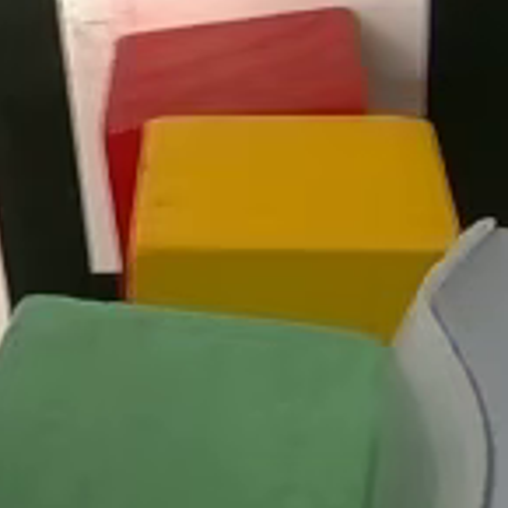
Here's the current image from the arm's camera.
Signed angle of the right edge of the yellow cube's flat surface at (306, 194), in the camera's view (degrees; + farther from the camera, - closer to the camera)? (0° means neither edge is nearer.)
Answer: 4
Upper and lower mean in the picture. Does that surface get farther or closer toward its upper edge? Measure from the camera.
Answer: farther
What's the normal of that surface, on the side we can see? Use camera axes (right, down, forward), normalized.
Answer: (0.02, -0.85, -0.52)
